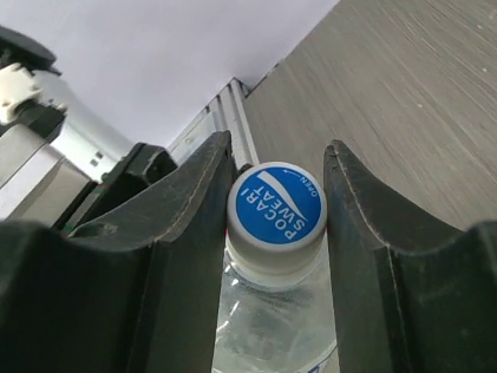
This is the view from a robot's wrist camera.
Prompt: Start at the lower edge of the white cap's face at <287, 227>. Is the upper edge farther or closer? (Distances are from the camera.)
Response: farther

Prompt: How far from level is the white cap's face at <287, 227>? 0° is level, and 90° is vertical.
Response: 48°

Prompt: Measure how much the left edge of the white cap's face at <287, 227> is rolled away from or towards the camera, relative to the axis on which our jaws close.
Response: 3° towards the camera

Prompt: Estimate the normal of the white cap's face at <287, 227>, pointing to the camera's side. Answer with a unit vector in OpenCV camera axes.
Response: (0.00, -0.49, -0.87)

